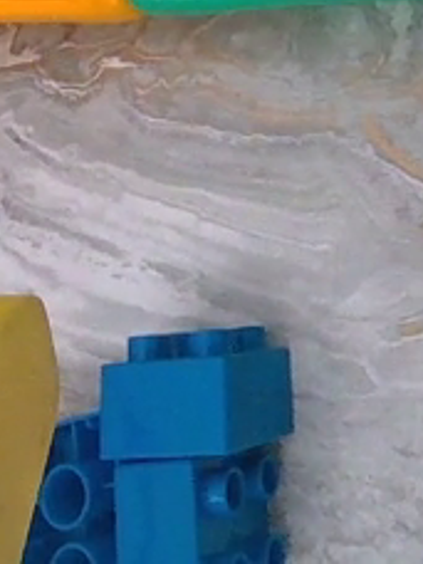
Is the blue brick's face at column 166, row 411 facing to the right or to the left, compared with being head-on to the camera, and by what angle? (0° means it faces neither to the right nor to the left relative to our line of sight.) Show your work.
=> Normal (right, down, forward): x=-0.50, y=-0.04, z=-0.87
Result: to the left by 32°
